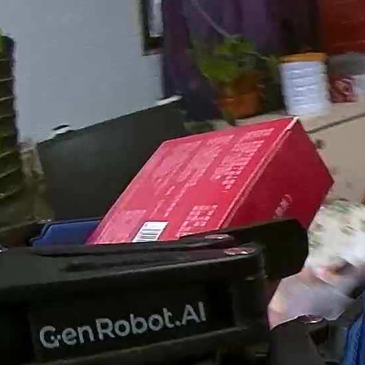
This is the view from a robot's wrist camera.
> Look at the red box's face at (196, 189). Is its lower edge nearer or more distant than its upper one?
nearer
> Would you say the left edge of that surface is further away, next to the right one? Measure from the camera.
yes
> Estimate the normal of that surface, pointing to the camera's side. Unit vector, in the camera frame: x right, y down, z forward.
[-0.57, -0.72, -0.40]
